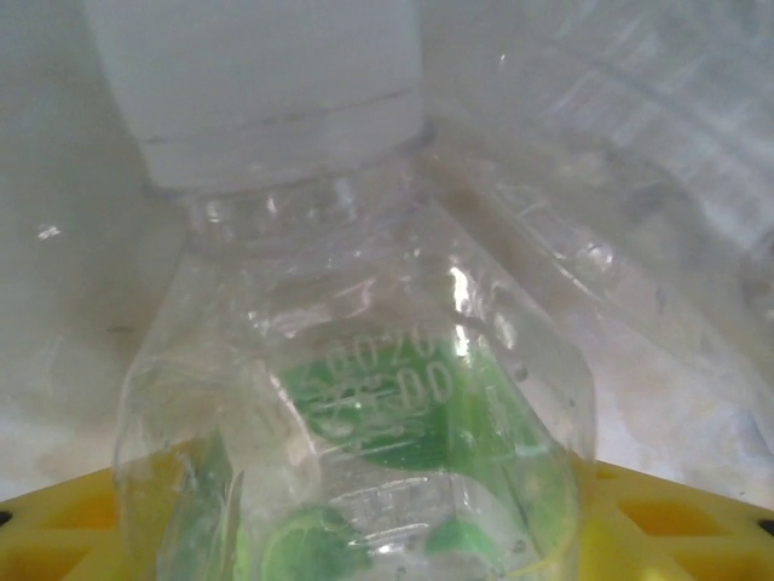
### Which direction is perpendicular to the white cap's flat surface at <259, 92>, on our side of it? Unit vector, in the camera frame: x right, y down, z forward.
x=0.20, y=0.38, z=-0.90

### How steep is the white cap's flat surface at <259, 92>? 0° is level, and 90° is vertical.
1 deg

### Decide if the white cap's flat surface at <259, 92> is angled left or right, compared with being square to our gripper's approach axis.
right

